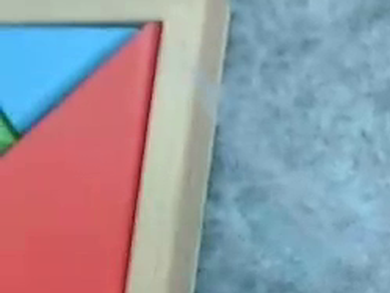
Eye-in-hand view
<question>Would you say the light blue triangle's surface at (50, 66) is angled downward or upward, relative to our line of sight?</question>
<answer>up</answer>
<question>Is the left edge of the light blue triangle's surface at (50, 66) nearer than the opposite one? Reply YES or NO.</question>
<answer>NO</answer>
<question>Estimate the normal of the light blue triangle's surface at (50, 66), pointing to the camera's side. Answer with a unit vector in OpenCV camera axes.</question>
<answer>(-0.47, -0.43, -0.77)</answer>
